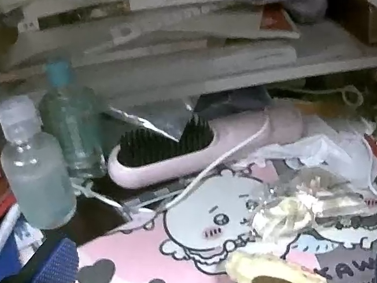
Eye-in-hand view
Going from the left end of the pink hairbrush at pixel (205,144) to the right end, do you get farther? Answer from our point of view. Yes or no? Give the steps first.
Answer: Ends: right (301,116); left (108,172)
Axis, left to right (right, down, forward): x=0.92, y=-0.26, z=0.31
Result: yes
